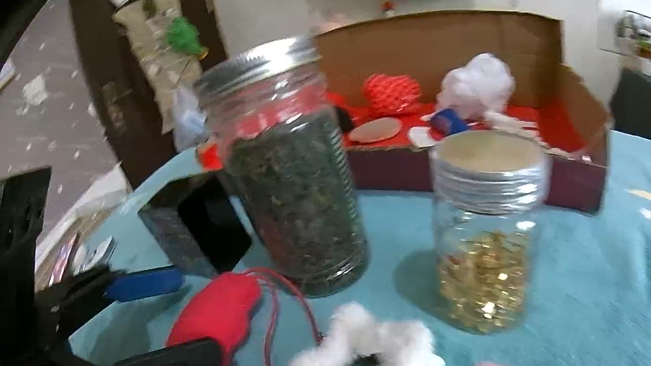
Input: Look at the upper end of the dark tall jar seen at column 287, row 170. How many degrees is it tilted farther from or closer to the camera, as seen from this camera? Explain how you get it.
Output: Ends: upper column 247, row 50; lower column 335, row 291
Axis, lower to upper (right, down, forward): (-0.29, -0.87, -0.40)
Result: 23° closer
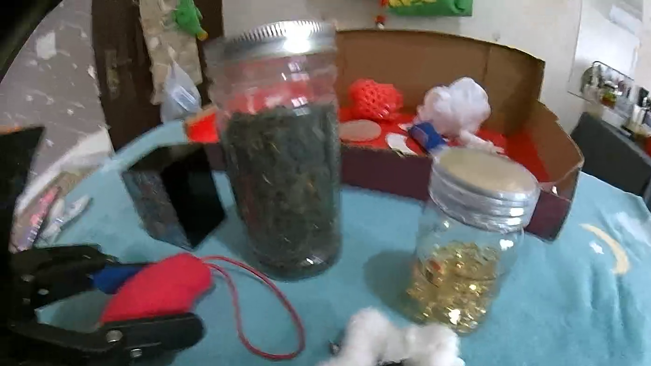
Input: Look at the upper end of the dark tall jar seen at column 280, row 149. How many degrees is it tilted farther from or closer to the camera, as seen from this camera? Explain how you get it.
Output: Ends: upper column 270, row 23; lower column 302, row 277
Axis, lower to upper (right, down, forward): (-0.07, -0.90, -0.44)
Result: 22° closer
